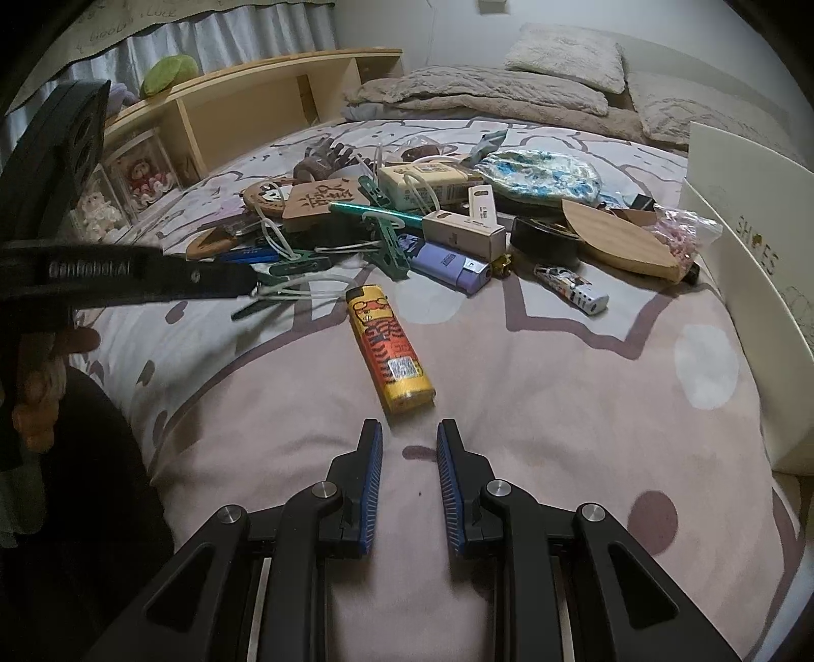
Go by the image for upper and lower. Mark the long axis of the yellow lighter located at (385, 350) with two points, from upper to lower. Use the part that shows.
(359, 286) and (413, 412)
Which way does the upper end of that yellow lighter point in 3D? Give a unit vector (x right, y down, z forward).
[-0.33, -0.64, 0.70]
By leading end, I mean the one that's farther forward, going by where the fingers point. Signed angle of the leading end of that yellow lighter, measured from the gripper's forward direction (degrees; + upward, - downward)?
31
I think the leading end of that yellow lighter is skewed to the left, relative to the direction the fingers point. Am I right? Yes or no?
yes
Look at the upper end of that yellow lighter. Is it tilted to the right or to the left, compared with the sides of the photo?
to the left
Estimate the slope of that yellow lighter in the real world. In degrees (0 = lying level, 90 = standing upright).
2 degrees
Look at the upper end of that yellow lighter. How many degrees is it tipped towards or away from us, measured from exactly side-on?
45 degrees away from us
